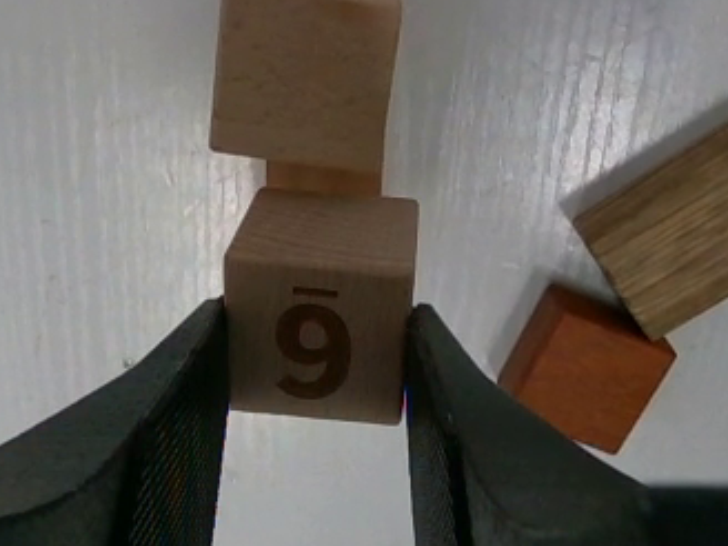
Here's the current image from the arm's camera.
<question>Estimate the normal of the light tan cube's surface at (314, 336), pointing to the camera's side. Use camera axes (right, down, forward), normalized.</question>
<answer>(-0.05, 0.44, -0.90)</answer>
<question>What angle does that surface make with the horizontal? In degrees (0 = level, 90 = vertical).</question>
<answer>3°.</answer>
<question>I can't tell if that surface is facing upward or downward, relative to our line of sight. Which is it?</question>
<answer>Down.</answer>
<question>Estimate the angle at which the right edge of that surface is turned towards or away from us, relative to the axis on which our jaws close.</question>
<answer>Towards by 3°.</answer>
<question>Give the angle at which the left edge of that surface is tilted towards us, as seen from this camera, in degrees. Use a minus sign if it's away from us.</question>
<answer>-7</answer>
